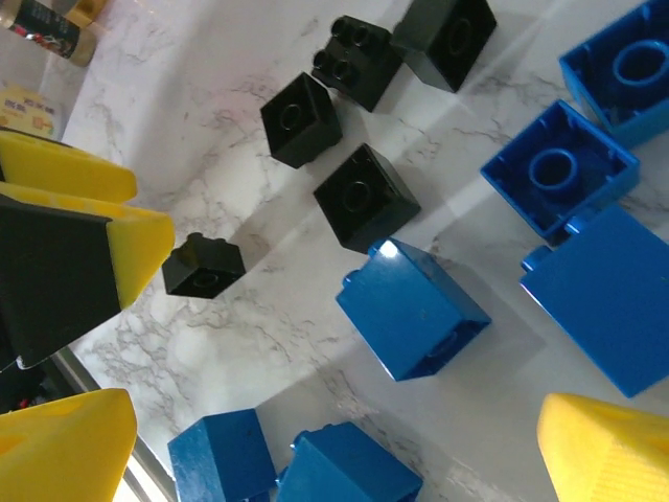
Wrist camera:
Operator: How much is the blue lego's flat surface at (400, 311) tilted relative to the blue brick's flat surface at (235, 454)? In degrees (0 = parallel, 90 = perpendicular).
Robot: 89 degrees
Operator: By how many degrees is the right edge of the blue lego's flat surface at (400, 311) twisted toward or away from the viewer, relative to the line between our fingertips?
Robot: toward by 36 degrees
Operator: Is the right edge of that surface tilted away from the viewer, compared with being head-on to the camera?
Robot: no
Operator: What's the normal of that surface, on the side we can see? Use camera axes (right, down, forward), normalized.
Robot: [-0.59, -0.18, -0.79]
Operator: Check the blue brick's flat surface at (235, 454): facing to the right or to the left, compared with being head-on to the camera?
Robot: right
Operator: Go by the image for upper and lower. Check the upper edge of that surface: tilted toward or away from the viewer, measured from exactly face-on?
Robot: away
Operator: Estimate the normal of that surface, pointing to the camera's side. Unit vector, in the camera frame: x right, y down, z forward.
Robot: [0.68, -0.63, -0.39]
